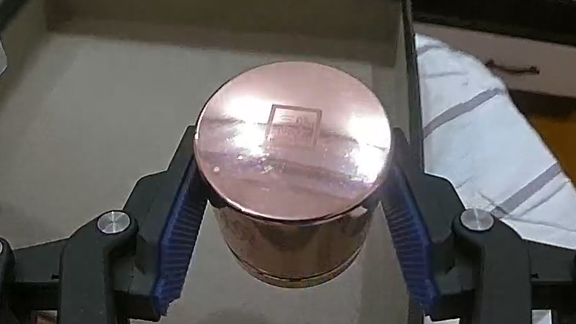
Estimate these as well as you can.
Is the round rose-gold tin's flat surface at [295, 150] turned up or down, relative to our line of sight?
Up
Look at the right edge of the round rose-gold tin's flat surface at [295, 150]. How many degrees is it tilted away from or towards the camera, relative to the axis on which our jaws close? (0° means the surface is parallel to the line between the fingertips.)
Towards the camera by 1 degree
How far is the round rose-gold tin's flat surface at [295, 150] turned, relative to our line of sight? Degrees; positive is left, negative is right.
0
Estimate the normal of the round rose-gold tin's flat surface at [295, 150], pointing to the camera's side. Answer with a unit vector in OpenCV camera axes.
(-0.01, -0.49, -0.87)
